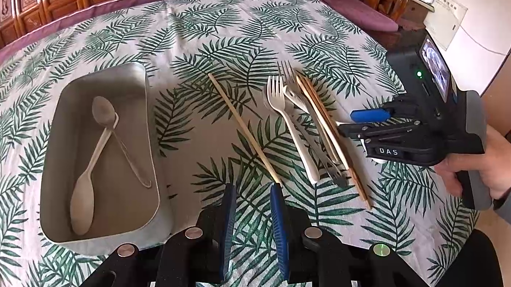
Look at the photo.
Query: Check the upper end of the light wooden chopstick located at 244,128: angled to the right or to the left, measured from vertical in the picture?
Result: Left
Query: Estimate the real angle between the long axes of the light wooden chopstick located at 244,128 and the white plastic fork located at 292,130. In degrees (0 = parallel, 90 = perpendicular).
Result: 12°
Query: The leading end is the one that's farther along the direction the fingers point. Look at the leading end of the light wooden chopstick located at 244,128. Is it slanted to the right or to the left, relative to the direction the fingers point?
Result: Left
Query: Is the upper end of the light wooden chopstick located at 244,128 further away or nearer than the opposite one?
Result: Further away
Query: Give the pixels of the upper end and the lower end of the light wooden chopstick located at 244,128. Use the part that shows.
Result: 209,73 and 280,183
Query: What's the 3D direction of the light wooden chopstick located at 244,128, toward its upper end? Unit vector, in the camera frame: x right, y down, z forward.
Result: [-0.48, -0.75, 0.46]
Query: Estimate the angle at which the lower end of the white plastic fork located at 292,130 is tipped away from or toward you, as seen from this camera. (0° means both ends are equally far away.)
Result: Toward by 34°
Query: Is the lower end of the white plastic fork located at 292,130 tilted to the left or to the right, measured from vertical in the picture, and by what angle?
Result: Right by 26°
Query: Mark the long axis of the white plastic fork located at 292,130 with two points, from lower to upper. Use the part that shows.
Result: 317,183 and 265,78
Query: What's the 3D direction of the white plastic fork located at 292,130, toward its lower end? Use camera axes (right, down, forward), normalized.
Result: [0.29, 0.79, -0.54]
